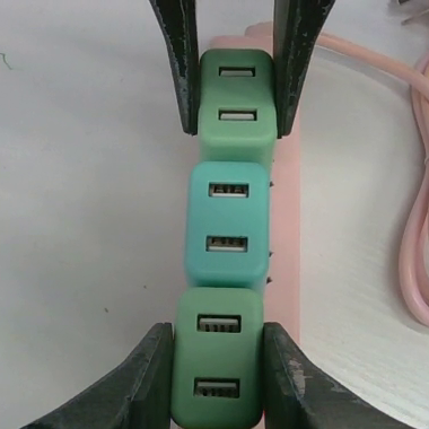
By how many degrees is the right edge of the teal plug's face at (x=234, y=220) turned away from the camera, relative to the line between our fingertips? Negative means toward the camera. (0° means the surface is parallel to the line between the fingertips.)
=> -1
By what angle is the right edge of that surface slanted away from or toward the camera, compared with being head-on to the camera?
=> 0 degrees
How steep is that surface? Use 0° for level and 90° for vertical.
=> 5 degrees
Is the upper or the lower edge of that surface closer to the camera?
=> lower
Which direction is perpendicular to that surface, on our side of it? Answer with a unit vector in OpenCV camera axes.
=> [-0.04, -0.42, -0.90]
